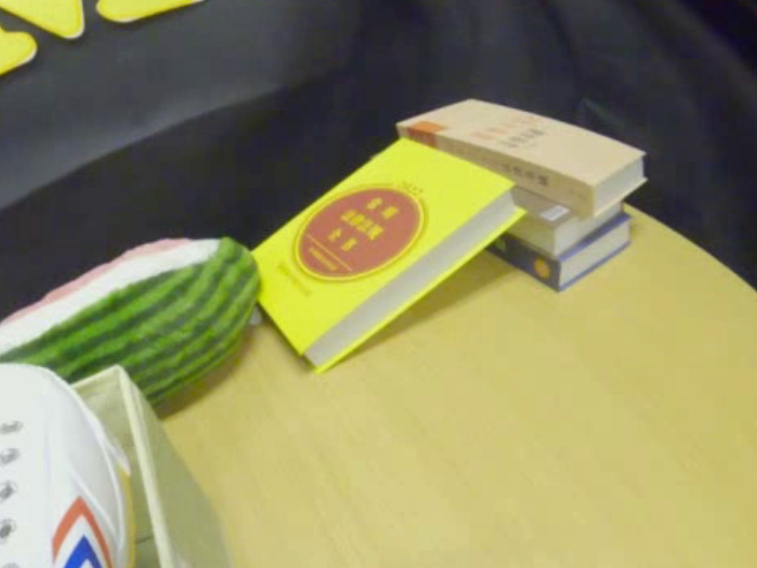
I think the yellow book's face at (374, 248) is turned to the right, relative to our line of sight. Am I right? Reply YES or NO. NO
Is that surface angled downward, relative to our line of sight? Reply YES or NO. NO
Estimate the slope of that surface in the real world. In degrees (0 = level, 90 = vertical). 19 degrees
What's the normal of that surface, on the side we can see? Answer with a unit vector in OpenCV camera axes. (-0.38, -0.63, -0.68)
